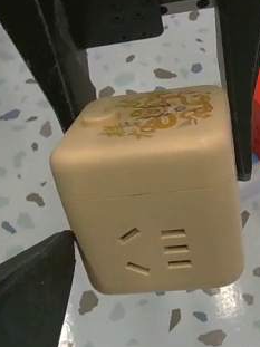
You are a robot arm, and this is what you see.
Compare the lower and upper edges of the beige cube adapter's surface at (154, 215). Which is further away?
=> The lower edge
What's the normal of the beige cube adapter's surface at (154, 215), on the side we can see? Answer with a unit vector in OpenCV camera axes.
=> [-0.15, 0.48, -0.86]
